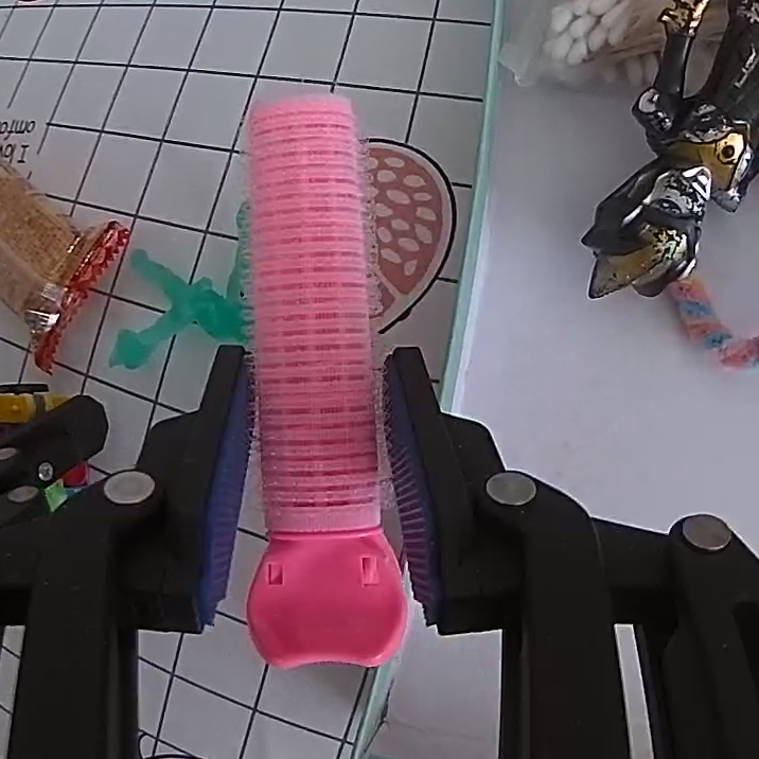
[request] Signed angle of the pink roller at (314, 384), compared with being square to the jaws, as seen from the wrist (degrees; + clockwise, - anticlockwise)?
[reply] -4
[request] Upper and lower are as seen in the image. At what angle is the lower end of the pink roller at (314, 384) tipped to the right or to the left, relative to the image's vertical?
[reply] to the right by 3 degrees
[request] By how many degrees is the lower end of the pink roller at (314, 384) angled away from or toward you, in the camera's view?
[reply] away from me by 3 degrees
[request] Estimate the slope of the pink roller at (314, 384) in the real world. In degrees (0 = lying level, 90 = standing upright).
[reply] 7 degrees
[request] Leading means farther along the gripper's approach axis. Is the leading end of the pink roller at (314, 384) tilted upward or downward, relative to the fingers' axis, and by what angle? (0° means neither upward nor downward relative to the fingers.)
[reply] upward by 61 degrees
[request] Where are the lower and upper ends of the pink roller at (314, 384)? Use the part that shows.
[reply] (329, 667) and (299, 97)
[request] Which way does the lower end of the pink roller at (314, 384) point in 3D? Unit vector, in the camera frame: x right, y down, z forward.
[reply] (0.06, 1.00, 0.04)
